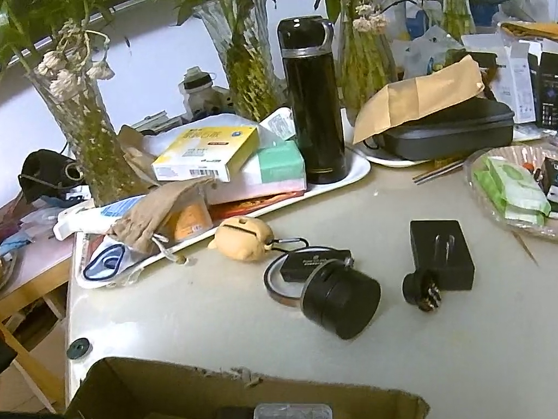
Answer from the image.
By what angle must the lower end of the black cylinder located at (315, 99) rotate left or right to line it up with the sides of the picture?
Turn it 8° left.
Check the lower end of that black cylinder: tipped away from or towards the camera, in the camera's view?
Away from the camera.
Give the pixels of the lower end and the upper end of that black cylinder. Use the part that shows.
(326, 183) and (302, 16)
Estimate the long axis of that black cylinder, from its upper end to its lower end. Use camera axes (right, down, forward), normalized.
x=0.17, y=0.86, z=0.48
